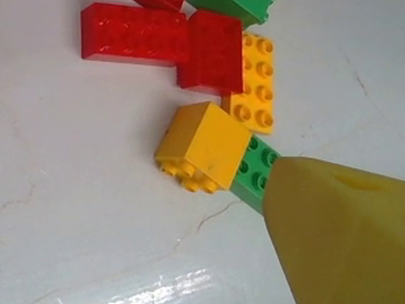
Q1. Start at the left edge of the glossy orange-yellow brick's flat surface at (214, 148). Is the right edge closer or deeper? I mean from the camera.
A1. Deeper

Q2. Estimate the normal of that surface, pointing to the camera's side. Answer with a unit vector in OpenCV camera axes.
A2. x=0.57, y=-0.04, z=-0.82

